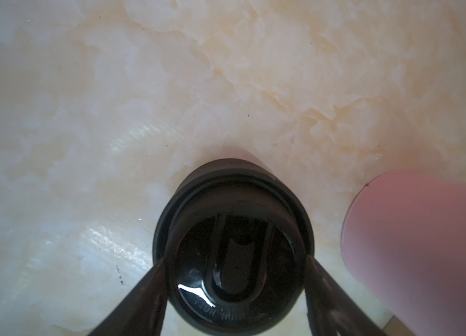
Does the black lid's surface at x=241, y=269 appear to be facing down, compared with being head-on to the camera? Yes.
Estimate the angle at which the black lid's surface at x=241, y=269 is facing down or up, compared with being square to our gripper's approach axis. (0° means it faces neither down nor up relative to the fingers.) Up by 20 degrees.
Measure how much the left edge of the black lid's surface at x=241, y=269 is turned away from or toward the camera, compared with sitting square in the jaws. Toward by 1 degree.
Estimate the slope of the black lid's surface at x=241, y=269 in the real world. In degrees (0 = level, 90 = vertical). 9 degrees.
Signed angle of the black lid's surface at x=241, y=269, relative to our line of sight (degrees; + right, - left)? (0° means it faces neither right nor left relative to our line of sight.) 4
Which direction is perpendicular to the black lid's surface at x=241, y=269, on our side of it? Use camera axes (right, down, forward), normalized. x=0.01, y=0.15, z=-0.99
